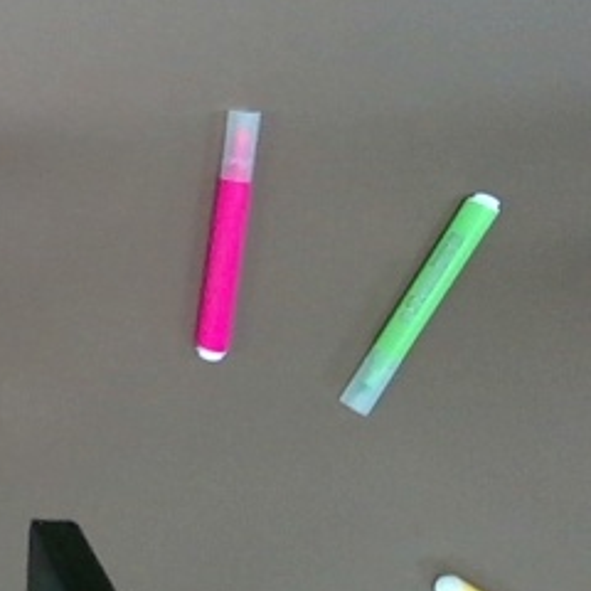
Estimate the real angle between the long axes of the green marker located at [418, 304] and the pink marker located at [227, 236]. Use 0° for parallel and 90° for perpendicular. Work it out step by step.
Ends: upper [489, 195]; lower [351, 408]
Axis, lower to upper (right, down, forward): x=0.50, y=-0.87, z=-0.05
Other ends: upper [244, 110]; lower [210, 361]
Other axis, lower to upper: x=0.15, y=-0.96, z=-0.25
Result: 23°
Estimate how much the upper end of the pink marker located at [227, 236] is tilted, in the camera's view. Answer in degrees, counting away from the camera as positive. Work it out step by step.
Ends: upper [244, 110]; lower [210, 361]
Axis, lower to upper (right, down, forward): x=0.15, y=-0.96, z=-0.25
Result: -12
